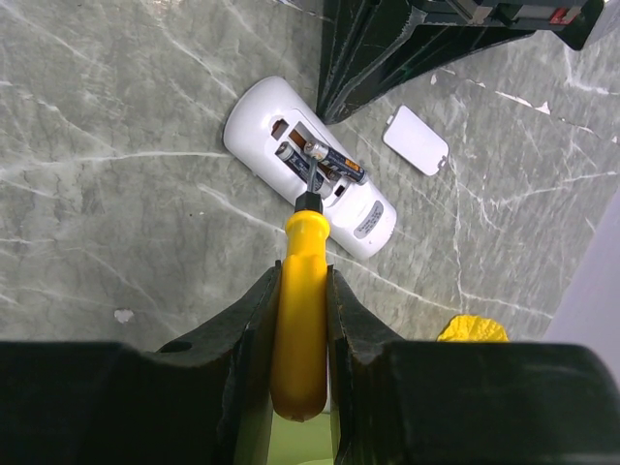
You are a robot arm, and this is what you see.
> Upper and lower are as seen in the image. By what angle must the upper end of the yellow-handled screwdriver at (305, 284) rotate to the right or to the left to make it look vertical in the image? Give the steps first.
Ends: upper (313, 159); lower (296, 420)
Result: turn it left by 4°
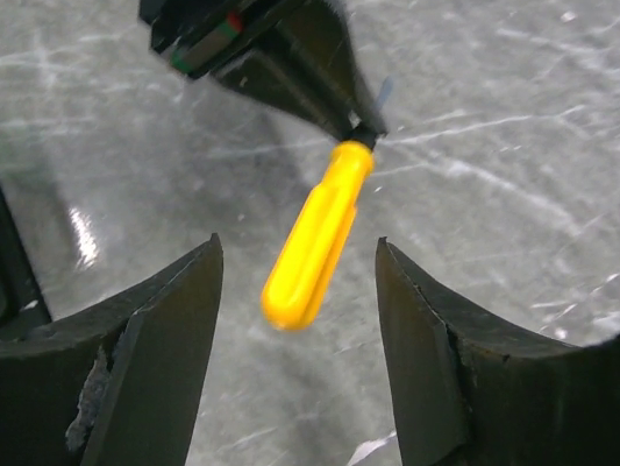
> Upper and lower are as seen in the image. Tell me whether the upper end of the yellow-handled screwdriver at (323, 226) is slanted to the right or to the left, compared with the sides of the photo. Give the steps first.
Ends: upper (365, 126); lower (279, 329)
Result: right
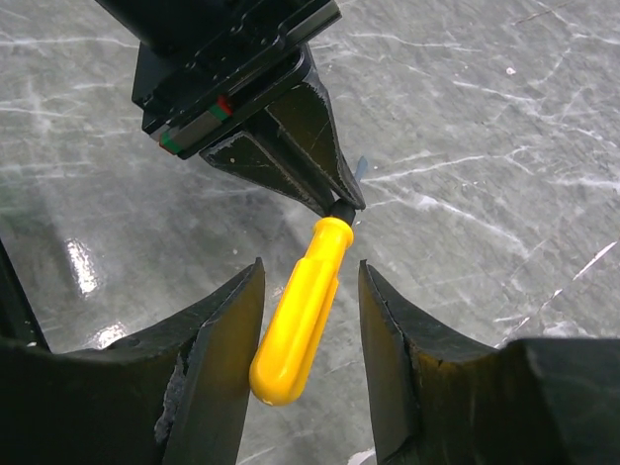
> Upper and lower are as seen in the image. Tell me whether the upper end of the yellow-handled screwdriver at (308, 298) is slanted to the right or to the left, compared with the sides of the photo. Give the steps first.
Ends: upper (345, 201); lower (268, 404)
Result: right
